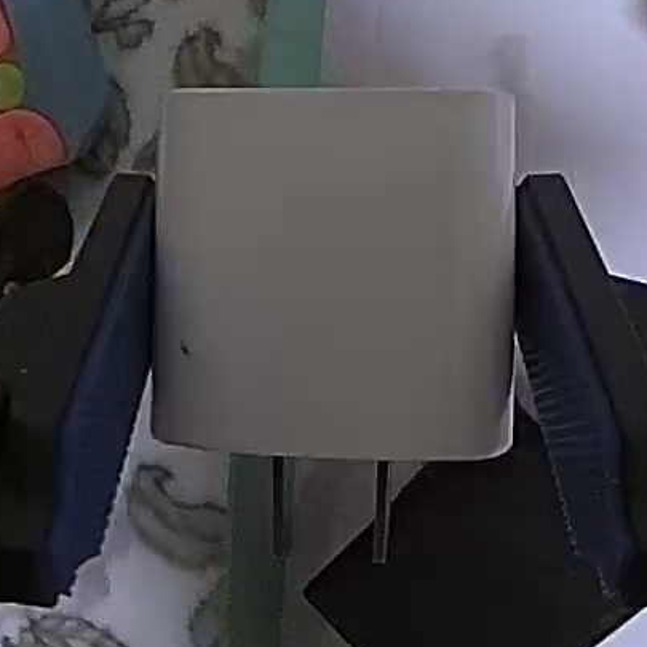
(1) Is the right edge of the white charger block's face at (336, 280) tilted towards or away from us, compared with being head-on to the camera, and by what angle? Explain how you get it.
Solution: Normal (right, down, forward): [-0.11, 0.16, -0.98]
Result: Towards us by 5 degrees
